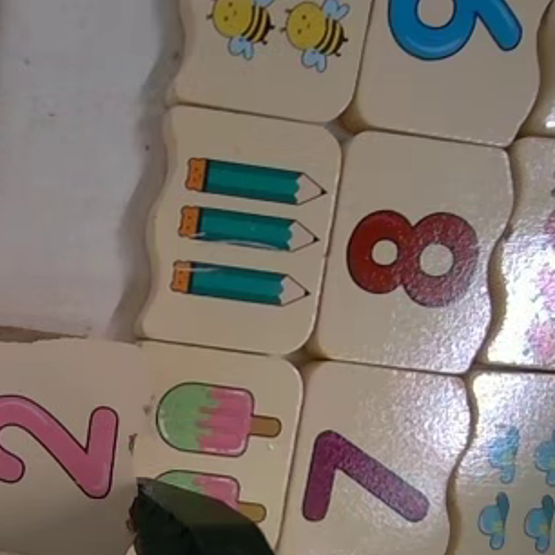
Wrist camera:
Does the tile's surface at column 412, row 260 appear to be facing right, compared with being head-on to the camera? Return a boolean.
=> true
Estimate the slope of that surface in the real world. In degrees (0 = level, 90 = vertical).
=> 1°
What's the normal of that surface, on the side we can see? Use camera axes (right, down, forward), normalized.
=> [0.40, -0.08, -0.91]
